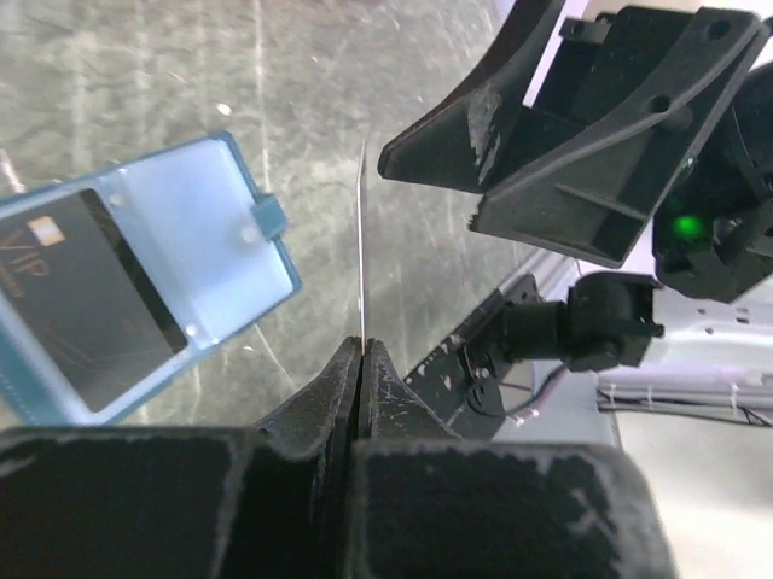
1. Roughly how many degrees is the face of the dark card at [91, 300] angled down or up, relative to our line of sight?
up by 6°
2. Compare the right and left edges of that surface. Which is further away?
the right edge
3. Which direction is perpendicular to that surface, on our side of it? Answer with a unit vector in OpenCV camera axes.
(0.78, -0.11, -0.61)
